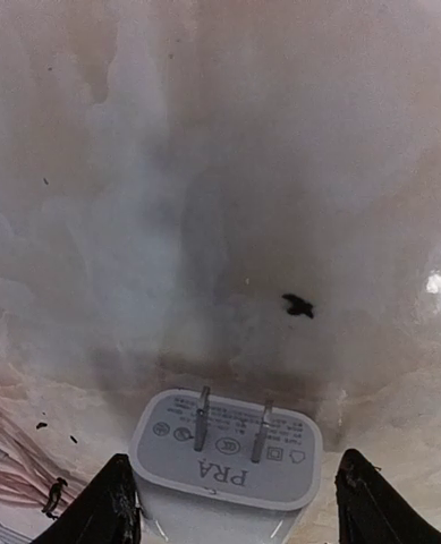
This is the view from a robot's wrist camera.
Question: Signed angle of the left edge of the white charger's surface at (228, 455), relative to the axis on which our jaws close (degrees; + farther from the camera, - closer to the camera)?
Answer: -10

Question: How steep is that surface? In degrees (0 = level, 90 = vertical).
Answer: 79°.

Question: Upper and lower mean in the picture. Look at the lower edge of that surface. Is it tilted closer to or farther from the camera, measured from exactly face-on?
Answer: Closer.

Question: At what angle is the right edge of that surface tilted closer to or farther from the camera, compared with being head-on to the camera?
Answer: Farther by 9°.

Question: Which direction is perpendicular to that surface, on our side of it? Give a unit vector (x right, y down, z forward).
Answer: [0.13, -0.70, -0.71]

